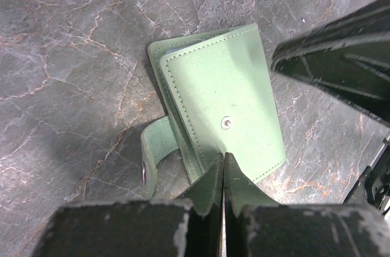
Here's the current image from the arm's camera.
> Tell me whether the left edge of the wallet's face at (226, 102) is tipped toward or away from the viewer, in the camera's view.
toward
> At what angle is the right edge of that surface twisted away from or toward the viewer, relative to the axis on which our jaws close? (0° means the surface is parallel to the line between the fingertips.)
34° away
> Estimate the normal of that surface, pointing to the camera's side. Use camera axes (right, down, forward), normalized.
(0.45, 0.18, -0.87)
